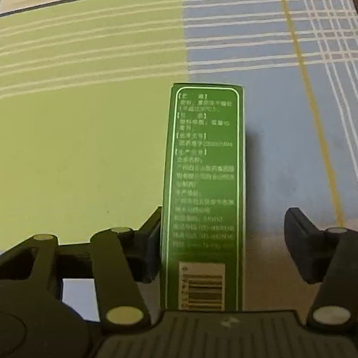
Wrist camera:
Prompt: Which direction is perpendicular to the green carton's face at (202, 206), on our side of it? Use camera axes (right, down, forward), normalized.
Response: x=-0.12, y=-0.19, z=-0.97

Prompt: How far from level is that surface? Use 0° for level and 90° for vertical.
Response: 3°

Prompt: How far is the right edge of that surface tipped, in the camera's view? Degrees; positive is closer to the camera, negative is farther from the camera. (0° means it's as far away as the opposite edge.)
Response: 3

